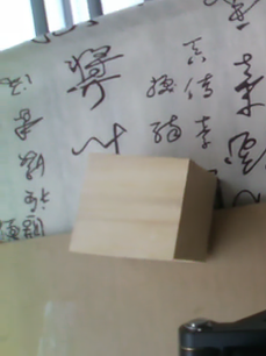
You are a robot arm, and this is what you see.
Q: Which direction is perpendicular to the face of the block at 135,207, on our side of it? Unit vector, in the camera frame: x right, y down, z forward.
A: [-0.41, -0.17, -0.90]
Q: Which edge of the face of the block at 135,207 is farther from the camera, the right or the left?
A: Left
